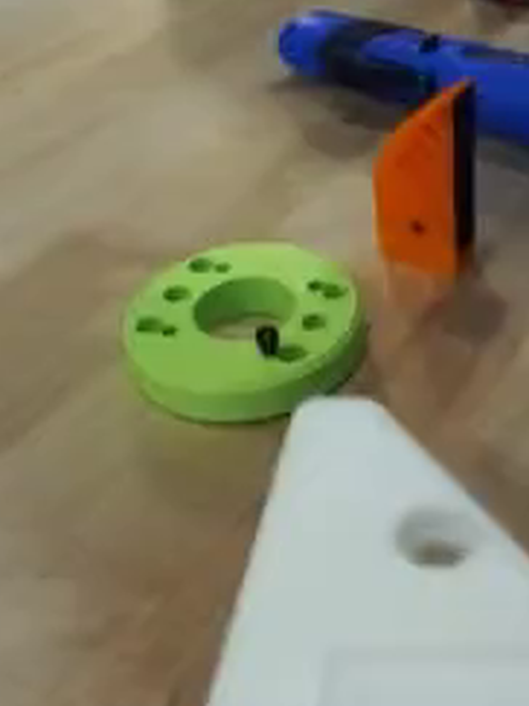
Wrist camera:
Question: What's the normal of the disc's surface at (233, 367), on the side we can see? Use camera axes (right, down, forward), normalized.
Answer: x=-0.13, y=-0.73, z=-0.67

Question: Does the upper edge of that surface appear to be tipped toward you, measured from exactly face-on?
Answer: Nope

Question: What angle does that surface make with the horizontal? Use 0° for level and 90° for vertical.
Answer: 1 degree

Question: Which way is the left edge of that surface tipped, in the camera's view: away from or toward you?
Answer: Away from me

